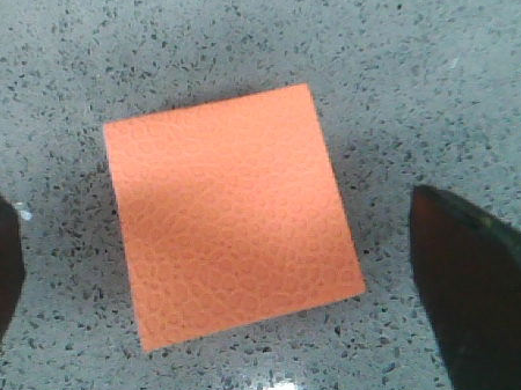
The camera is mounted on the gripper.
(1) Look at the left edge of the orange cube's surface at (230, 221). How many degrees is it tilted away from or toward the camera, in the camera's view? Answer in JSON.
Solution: {"direction": "toward", "degrees": 5}
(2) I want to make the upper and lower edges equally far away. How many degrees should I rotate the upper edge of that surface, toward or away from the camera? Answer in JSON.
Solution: {"turn": "toward", "degrees": 5}
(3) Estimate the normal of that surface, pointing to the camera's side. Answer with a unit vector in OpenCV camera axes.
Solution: (0.14, -0.13, -0.98)
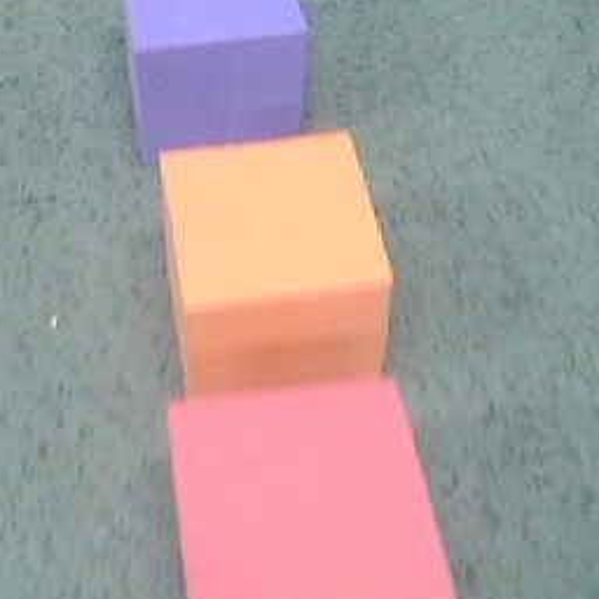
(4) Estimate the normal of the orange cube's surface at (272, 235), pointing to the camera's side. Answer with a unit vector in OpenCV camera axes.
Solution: (0.03, -0.59, -0.80)
